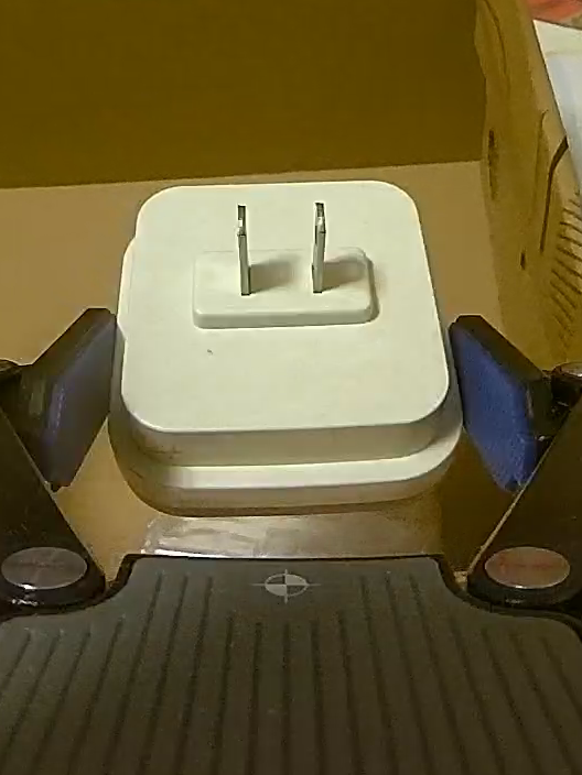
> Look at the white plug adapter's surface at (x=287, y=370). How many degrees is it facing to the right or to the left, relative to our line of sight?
0°.
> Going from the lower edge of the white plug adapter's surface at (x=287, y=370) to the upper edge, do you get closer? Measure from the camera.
No.
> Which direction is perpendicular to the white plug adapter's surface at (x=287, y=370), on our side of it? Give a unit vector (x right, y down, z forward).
[0.00, -0.51, -0.86]
